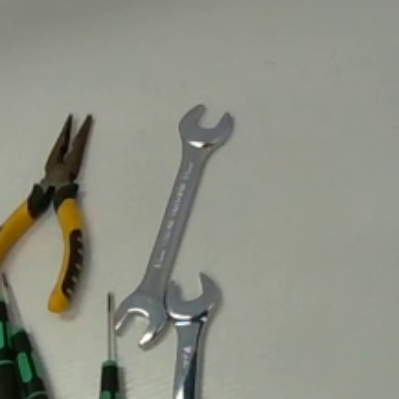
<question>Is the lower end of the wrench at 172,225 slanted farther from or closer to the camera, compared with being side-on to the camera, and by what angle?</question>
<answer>Closer by 26 degrees.</answer>
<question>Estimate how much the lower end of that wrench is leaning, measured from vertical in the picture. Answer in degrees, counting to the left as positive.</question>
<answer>18</answer>
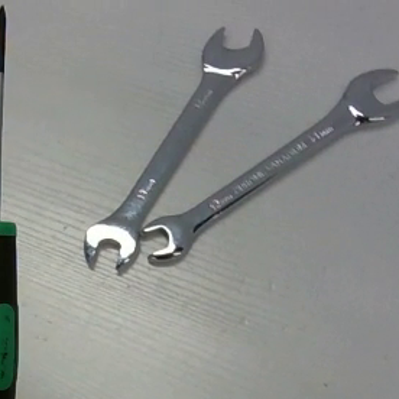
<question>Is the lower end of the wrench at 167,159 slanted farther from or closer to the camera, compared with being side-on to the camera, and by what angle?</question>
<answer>Closer by 27 degrees.</answer>
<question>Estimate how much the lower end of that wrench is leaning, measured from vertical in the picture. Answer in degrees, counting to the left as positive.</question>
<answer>32</answer>
